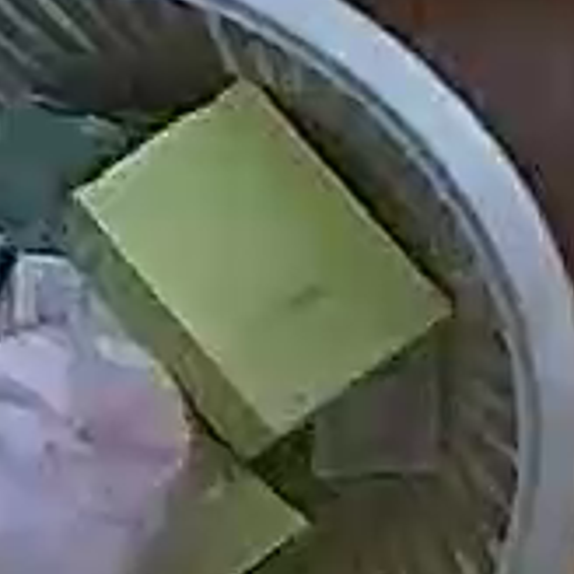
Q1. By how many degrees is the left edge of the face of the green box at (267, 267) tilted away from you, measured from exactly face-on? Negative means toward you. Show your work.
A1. Normal (right, down, forward): (0.15, -0.15, -0.98)
Result: -8

